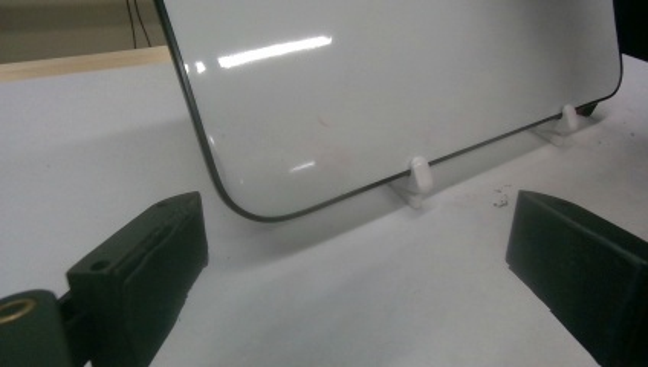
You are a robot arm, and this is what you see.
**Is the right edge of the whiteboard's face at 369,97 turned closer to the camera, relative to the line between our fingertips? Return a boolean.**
False

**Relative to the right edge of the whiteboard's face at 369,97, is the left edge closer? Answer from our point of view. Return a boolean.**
True

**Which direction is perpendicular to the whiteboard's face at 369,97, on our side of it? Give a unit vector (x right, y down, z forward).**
x=0.42, y=0.01, z=-0.91

